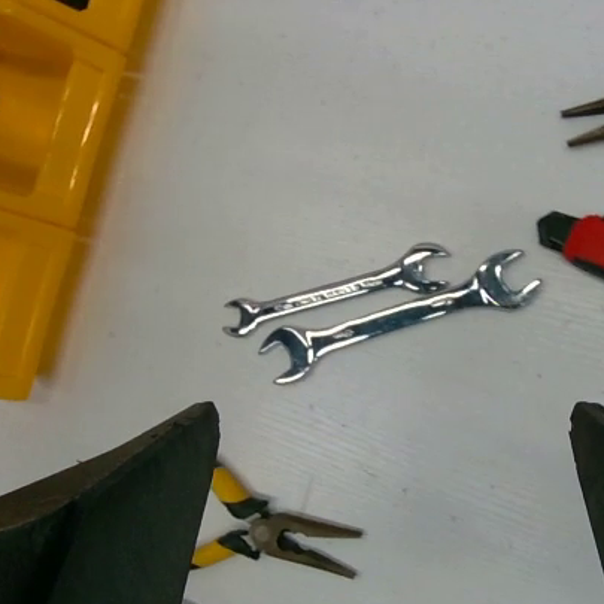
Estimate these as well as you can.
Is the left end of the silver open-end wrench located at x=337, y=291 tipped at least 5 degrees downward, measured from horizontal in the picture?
Yes
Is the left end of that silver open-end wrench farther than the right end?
Yes
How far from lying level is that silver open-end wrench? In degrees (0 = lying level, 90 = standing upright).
0 degrees
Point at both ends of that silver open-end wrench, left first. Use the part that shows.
x=221, y=322 and x=450, y=262
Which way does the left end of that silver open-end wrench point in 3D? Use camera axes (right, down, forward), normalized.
(-0.88, 0.24, 0.40)
